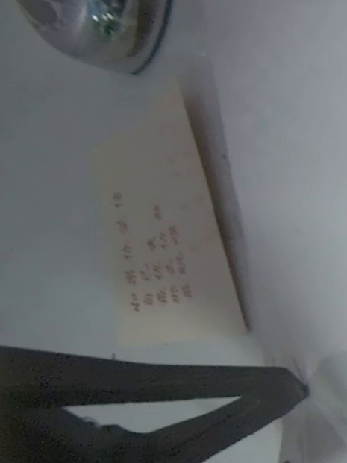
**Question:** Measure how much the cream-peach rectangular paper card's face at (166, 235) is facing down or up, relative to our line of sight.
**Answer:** Down by 4 deg

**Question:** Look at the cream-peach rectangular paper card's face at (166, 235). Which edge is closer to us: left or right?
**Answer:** Right

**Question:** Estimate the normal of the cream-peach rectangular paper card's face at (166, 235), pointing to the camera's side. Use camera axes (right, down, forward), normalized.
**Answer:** [-0.96, 0.02, -0.28]

